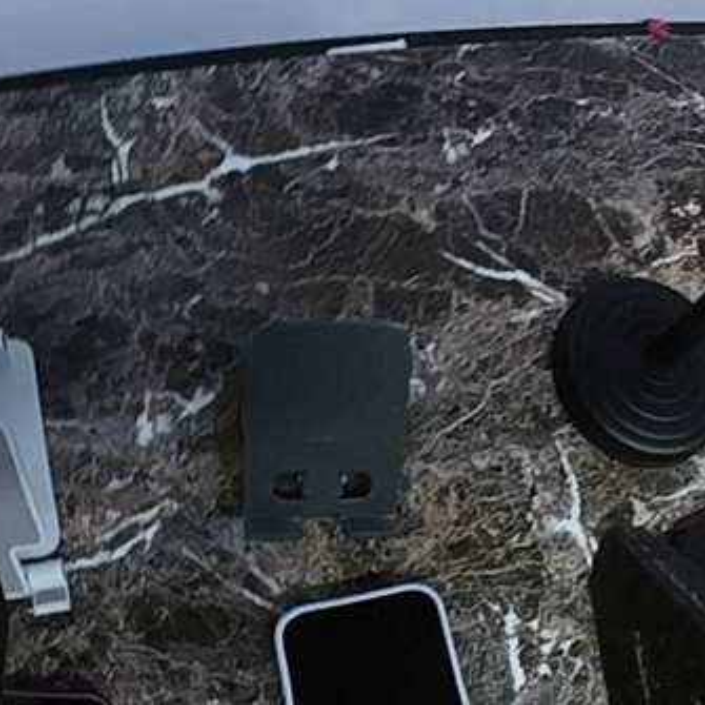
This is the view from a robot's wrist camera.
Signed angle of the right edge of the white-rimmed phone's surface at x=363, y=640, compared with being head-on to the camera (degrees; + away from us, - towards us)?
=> 11
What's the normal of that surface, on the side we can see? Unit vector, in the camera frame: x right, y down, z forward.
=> (0.16, -0.41, -0.90)
